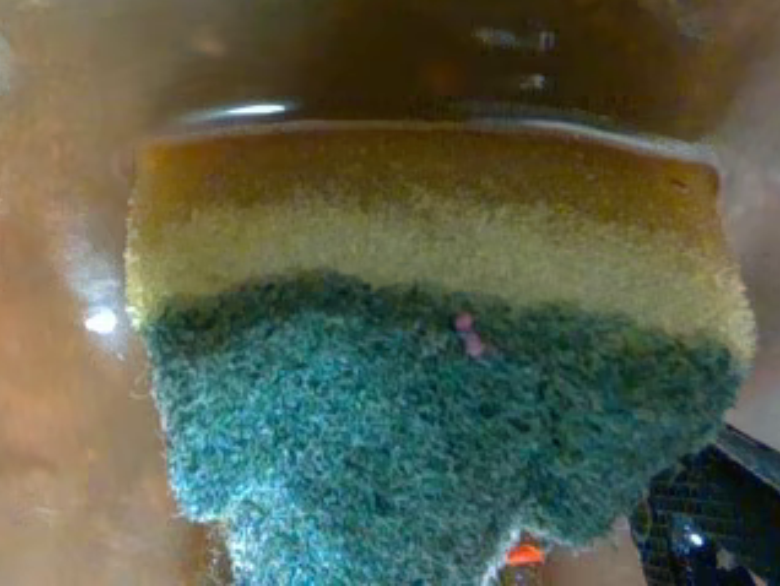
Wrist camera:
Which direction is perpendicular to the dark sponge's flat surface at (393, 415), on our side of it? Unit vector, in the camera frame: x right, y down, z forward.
x=0.02, y=0.43, z=-0.90
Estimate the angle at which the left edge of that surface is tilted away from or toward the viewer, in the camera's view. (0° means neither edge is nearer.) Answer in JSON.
{"direction": "toward", "degrees": 1}
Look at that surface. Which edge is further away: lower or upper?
lower
